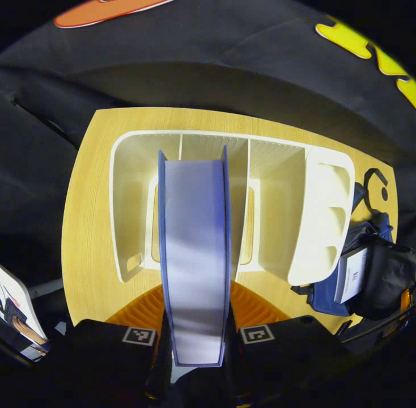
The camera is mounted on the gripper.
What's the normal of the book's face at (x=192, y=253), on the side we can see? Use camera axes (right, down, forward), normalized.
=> [0.07, -0.12, -0.99]
